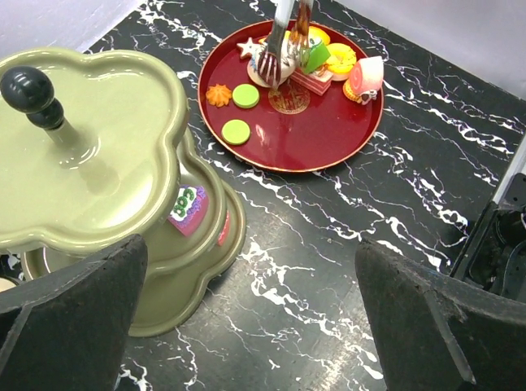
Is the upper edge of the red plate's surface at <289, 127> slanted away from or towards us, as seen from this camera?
away
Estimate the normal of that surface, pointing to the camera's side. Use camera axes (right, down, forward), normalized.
(0.04, -0.37, -0.93)
